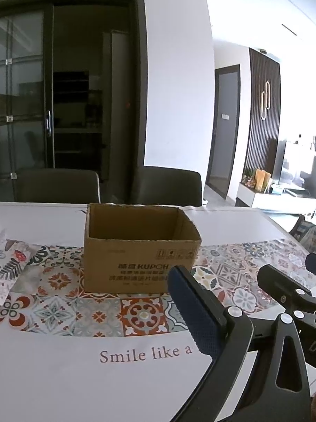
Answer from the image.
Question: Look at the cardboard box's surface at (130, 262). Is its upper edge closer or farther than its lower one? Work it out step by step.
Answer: Normal (right, down, forward): [0.22, 0.47, -0.85]
Result: Closer.

